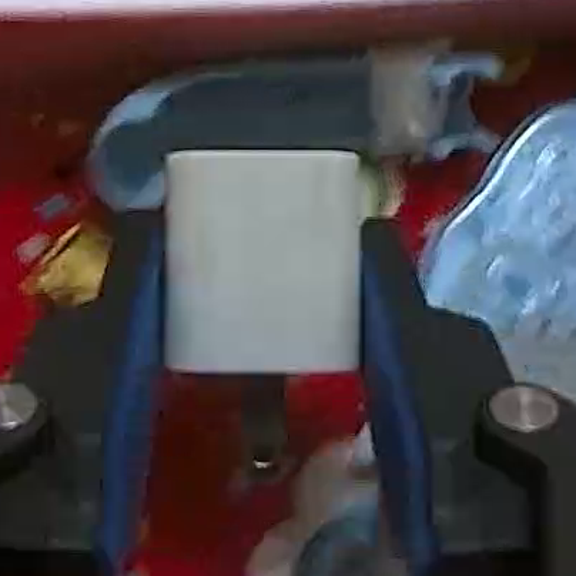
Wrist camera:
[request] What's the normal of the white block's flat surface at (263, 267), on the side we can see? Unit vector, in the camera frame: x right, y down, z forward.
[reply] (0.06, -0.03, -1.00)
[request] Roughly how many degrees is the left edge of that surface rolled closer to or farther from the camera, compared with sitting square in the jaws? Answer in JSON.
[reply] {"direction": "none", "degrees": 0}
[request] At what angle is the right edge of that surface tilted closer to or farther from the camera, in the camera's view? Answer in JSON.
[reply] {"direction": "farther", "degrees": 2}
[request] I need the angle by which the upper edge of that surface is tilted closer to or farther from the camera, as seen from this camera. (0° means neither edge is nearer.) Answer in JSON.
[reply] {"direction": "farther", "degrees": 3}
